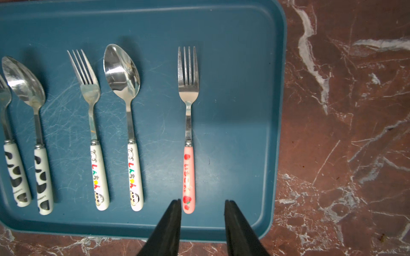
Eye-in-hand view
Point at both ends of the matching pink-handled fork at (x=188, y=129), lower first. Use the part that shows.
(x=188, y=213) and (x=188, y=46)
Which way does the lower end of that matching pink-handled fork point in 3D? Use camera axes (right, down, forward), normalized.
x=-0.01, y=1.00, z=0.07
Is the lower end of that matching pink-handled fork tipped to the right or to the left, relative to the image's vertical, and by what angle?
0°.
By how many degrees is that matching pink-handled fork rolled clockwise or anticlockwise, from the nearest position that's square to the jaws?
0°.
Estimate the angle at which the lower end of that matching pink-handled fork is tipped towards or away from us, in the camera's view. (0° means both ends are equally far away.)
Away from us by 6°.
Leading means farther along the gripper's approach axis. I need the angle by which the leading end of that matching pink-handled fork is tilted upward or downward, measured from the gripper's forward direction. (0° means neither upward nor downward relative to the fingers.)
Upward by 67°.
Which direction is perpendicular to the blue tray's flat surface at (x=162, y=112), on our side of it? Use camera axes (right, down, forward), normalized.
x=-0.03, y=0.17, z=-0.99
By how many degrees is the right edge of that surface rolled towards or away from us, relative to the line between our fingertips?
Towards us by 3°.
